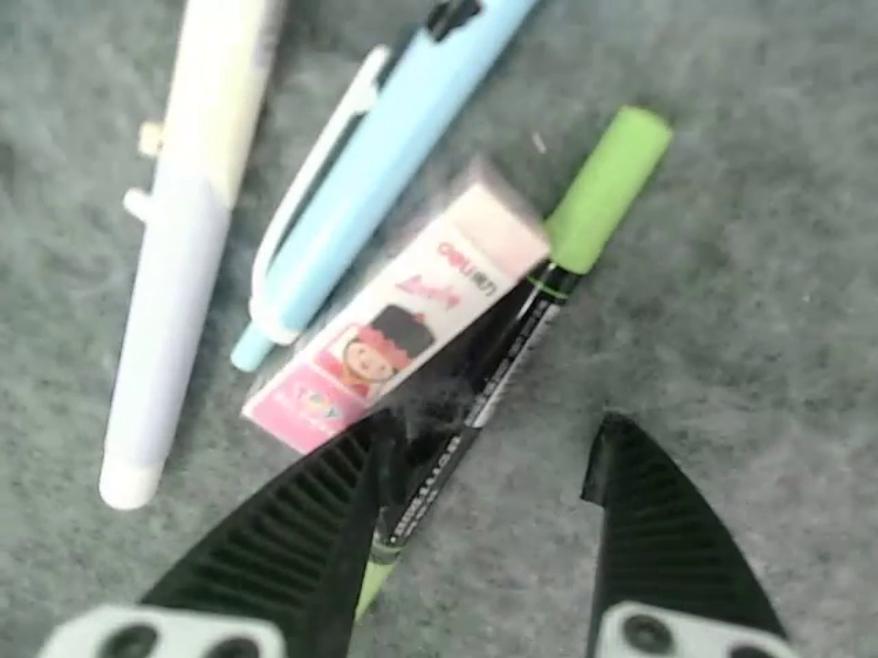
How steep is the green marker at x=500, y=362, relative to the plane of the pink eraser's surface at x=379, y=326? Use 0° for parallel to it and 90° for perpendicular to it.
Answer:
7 degrees
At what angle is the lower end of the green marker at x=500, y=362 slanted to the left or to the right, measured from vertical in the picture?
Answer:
31 degrees to the left
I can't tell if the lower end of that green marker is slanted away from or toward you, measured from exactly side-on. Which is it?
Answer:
away from me
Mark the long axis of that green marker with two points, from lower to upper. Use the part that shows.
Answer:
x=352, y=611 and x=650, y=112
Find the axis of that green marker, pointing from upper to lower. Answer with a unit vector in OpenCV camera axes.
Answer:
x=-0.43, y=0.81, z=0.41
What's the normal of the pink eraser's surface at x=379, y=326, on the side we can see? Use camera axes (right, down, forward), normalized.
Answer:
x=-0.05, y=0.55, z=-0.83
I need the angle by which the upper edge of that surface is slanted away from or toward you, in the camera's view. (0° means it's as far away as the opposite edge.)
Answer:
33 degrees toward me
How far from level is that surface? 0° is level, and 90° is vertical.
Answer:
5 degrees
